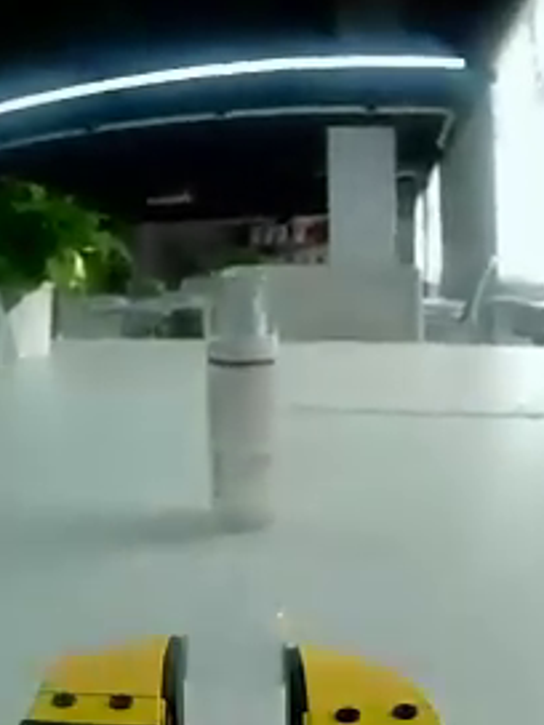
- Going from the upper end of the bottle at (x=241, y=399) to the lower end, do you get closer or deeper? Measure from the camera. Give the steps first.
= Ends: lower (x=242, y=529); upper (x=240, y=270)
Axis, upper to lower (right, down, forward): x=0.00, y=1.00, z=0.10
Result: deeper
